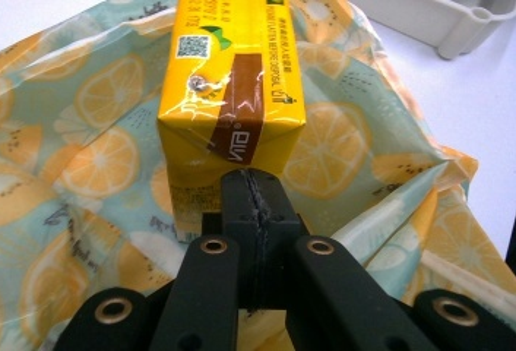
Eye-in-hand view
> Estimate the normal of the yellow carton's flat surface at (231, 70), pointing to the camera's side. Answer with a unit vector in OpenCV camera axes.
[0.15, -0.40, -0.90]
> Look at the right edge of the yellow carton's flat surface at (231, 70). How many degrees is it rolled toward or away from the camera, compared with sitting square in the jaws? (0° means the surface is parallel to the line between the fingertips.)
Away by 3 deg.
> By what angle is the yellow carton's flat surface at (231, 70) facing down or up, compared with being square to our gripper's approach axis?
Up by 41 deg.
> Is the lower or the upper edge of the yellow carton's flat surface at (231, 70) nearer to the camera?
Lower.
